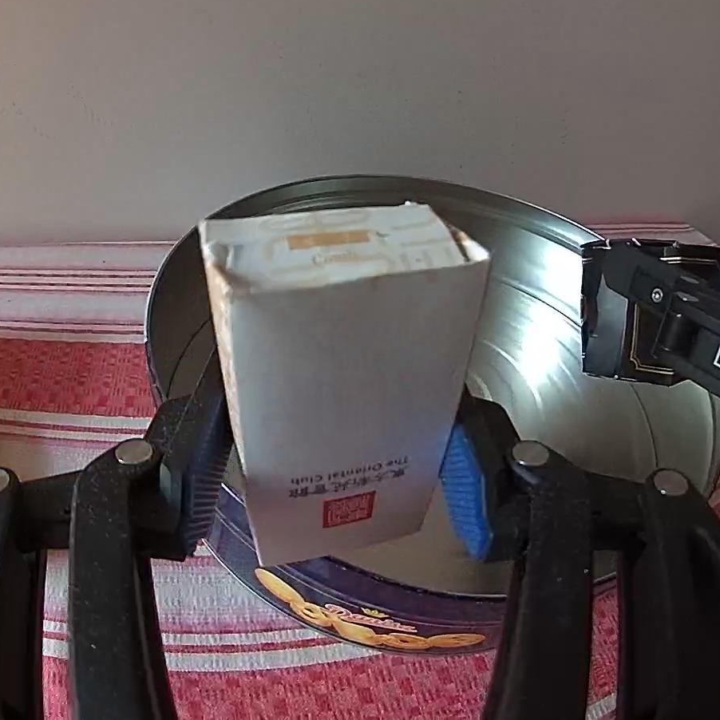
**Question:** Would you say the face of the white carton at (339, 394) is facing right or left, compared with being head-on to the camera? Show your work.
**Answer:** Normal (right, down, forward): [0.29, 0.61, -0.74]
Result: Right

